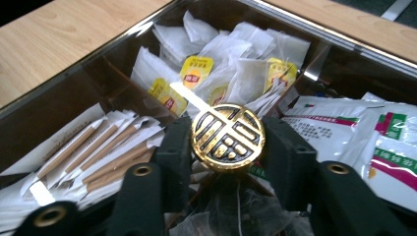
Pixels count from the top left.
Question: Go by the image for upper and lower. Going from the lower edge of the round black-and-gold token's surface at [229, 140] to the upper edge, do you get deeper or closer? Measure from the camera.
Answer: deeper

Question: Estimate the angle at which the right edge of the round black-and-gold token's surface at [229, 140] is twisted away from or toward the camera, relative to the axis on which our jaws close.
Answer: toward by 6 deg

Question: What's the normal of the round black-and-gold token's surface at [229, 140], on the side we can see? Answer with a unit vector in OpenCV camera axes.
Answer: x=-0.09, y=-0.51, z=-0.85

